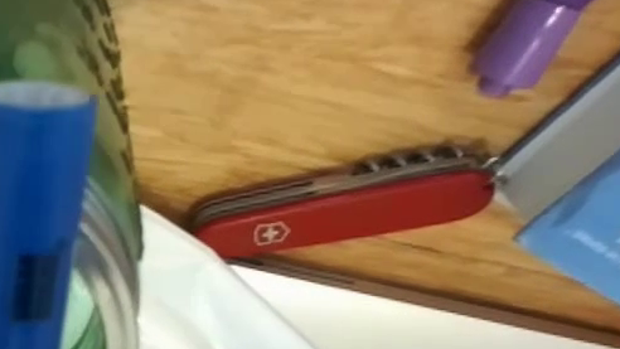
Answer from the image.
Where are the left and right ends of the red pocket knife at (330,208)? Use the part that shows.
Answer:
(189,238) and (492,173)
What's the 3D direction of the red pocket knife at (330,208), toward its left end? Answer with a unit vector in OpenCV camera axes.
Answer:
[-0.97, 0.19, -0.18]
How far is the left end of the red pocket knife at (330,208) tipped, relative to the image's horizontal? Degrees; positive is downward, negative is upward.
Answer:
12
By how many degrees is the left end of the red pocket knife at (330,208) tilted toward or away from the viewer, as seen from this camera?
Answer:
toward by 11 deg
